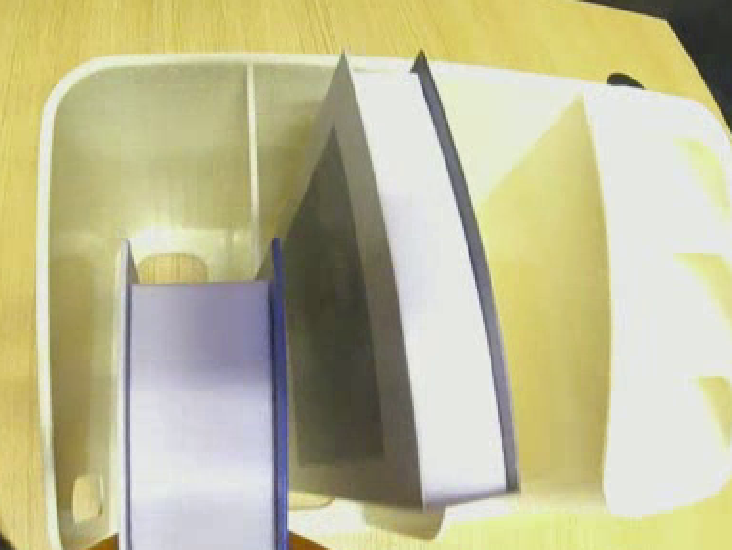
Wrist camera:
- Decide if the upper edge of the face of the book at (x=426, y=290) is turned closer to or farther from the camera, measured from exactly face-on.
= Farther from the camera.
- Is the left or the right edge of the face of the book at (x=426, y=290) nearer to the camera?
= The left edge.
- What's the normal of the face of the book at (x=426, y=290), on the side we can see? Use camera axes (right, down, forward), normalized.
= (0.20, -0.39, -0.90)
